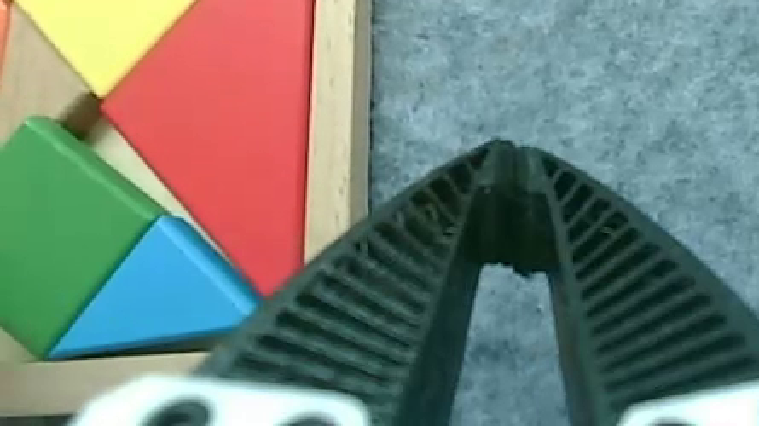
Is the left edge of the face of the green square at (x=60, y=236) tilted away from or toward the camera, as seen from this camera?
Away
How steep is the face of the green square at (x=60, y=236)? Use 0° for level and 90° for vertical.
3°
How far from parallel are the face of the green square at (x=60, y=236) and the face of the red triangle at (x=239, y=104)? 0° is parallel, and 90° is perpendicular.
3°
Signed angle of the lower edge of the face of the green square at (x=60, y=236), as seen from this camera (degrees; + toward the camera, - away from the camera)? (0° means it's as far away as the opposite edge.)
3
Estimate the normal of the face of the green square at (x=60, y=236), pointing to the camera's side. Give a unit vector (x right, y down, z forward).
x=-0.37, y=-0.03, z=-0.93
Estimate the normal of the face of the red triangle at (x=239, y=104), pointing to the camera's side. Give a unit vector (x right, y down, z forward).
x=-0.39, y=-0.07, z=-0.92
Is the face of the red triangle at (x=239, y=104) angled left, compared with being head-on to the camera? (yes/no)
Yes
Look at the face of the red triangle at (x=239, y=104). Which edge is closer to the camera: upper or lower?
Lower
